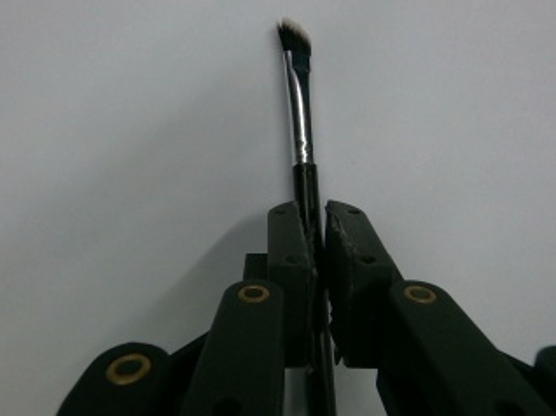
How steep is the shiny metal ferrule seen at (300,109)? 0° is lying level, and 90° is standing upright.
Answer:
0 deg
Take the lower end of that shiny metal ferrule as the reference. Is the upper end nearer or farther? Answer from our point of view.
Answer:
Farther
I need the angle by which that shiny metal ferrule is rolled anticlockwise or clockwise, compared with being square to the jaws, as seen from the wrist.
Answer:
3 deg anticlockwise
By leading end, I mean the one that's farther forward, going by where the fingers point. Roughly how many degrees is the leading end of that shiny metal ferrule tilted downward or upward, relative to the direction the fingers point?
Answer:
58 deg upward
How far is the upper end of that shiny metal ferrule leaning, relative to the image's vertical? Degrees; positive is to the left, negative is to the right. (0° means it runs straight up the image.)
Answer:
4
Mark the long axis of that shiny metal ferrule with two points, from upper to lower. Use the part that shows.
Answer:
(296,50) and (303,164)
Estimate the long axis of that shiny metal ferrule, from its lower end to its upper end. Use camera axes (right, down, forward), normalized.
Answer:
x=-0.04, y=-0.97, z=0.26
